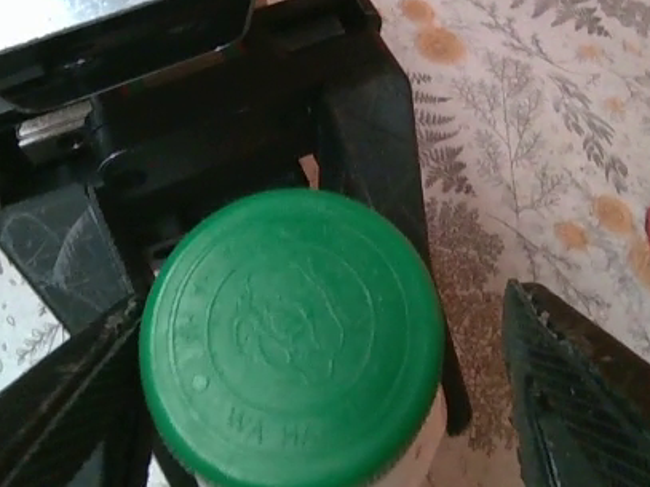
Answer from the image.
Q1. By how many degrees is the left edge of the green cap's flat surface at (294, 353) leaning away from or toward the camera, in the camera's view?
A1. away from the camera by 2°

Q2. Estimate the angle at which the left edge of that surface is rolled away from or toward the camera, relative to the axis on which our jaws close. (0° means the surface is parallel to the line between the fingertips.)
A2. toward the camera by 1°

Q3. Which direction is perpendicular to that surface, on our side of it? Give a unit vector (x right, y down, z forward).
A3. (0.01, -0.28, -0.96)

